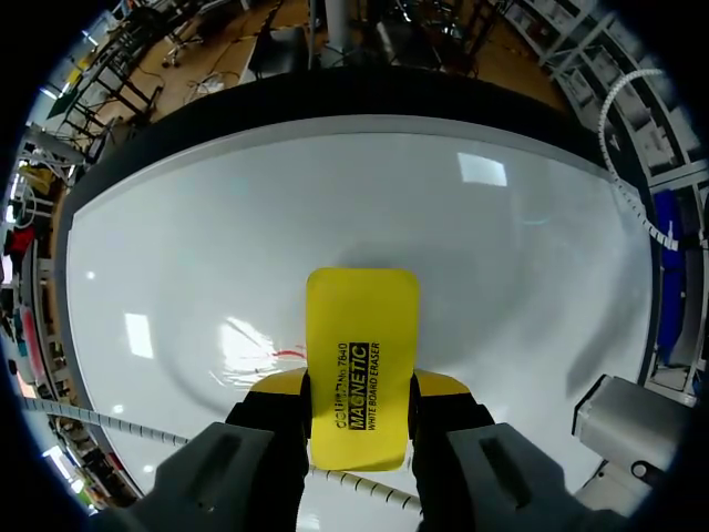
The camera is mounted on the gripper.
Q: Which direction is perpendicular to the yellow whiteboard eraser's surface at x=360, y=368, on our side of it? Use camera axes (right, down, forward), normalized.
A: [-0.01, -0.11, -0.99]
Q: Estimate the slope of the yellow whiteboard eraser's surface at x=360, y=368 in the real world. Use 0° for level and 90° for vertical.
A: 4°
